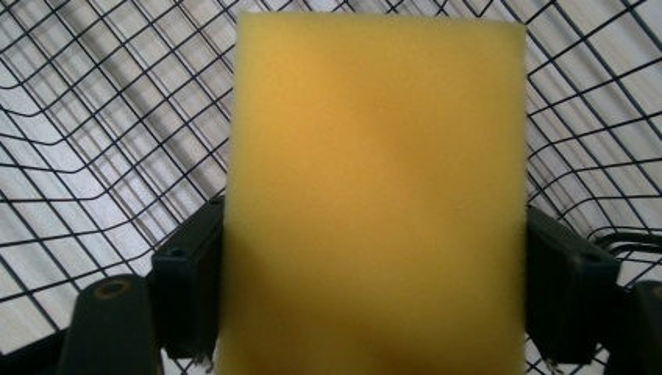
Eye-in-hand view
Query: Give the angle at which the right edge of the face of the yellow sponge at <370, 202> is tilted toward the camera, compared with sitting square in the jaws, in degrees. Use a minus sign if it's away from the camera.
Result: 0
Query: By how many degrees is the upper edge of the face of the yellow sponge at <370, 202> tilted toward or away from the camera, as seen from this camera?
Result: toward the camera by 4°
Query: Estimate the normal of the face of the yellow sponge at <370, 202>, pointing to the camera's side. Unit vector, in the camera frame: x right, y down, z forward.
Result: (0.01, 0.03, -1.00)
